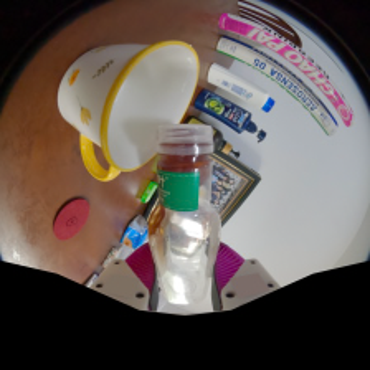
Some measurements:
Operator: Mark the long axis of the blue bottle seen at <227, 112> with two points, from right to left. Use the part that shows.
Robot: <256, 130> and <197, 96>
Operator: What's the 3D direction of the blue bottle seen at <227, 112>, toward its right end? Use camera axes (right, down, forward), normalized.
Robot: (0.85, 0.52, -0.04)
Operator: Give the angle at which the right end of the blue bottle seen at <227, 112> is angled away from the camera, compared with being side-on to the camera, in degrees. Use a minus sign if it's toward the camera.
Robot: -2
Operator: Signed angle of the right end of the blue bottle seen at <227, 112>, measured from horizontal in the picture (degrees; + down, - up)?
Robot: 30
